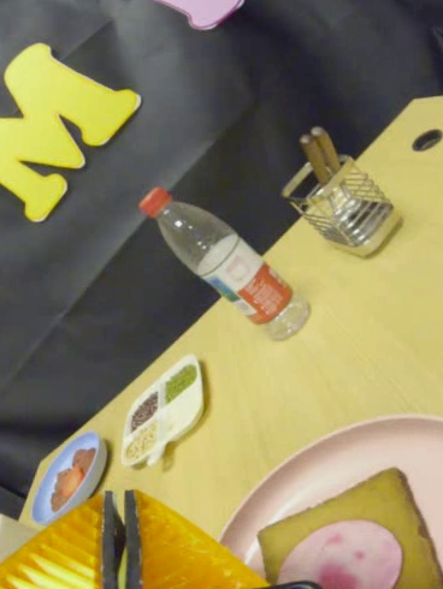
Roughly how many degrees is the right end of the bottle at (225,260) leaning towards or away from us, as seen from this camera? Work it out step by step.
Ends: right (299,329); left (146,195)
Axis, left to right (right, down, forward): x=0.69, y=0.68, z=0.23
Result: Away from us by 11°.
